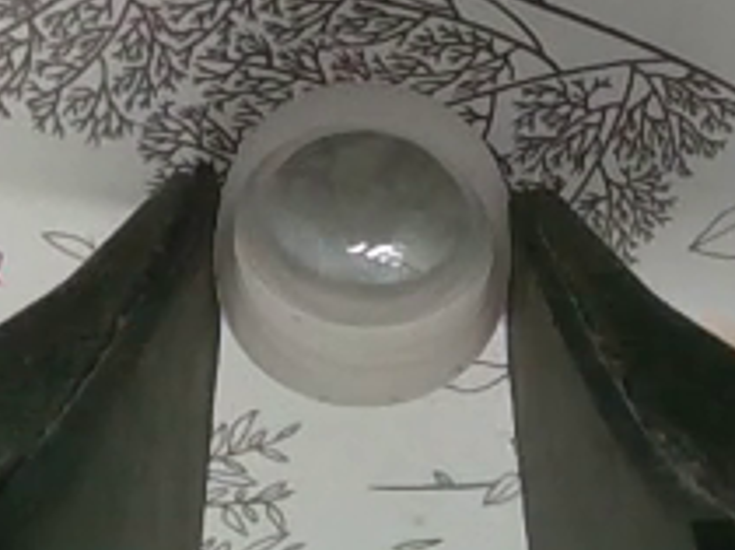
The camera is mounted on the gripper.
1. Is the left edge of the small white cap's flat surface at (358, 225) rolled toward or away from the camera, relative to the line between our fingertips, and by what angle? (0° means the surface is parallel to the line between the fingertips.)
2° toward
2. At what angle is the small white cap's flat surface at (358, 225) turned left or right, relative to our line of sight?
1° right
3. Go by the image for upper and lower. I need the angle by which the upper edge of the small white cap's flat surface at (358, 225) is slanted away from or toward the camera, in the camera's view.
16° toward
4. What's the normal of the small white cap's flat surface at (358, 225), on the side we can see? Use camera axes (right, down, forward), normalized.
x=0.02, y=0.30, z=-0.95
